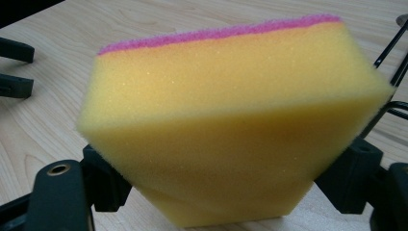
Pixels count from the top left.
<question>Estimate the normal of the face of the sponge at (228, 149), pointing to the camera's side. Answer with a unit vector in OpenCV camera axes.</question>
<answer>[0.07, 0.77, -0.63]</answer>
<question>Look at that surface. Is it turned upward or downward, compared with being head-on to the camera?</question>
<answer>Down</answer>
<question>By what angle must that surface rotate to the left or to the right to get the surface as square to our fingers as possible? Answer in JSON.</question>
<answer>{"turn": "left", "degrees": 4}</answer>
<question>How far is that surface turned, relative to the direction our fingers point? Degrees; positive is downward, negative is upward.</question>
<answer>33</answer>
